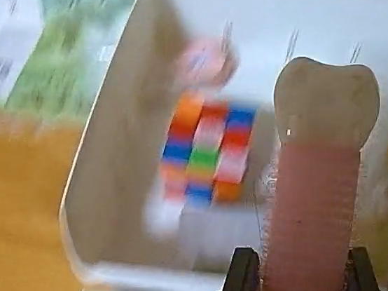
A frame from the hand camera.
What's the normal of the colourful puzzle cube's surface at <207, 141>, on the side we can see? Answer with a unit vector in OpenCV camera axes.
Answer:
x=-0.01, y=-0.52, z=-0.86
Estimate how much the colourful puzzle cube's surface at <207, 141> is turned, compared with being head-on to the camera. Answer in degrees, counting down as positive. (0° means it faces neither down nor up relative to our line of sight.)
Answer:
-32
